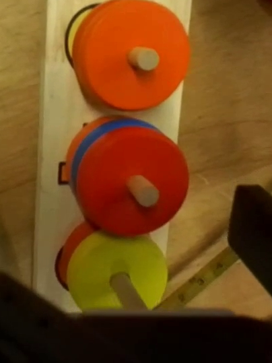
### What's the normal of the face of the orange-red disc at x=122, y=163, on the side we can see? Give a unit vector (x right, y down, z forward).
x=0.25, y=0.24, z=-0.94

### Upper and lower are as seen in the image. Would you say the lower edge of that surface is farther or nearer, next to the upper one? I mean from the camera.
farther

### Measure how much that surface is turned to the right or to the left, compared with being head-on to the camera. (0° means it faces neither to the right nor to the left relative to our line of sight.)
13° right

